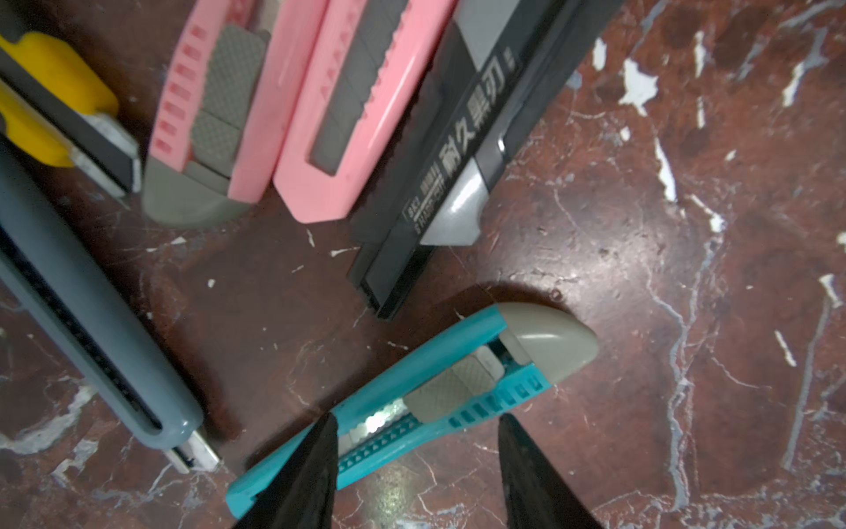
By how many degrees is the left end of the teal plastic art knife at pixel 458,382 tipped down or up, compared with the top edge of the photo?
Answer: down by 28 deg
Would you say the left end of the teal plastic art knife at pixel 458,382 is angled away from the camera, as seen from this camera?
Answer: yes
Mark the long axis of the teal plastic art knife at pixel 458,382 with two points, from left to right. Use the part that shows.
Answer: 328,452 and 582,316
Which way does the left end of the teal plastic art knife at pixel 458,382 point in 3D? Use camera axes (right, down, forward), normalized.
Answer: [-0.81, 0.52, 0.26]
